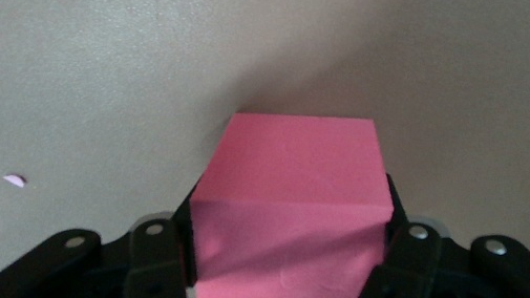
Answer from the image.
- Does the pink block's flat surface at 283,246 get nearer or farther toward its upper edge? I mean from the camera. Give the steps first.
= Normal (right, down, forward): [-0.09, 0.42, -0.90]
Result: nearer
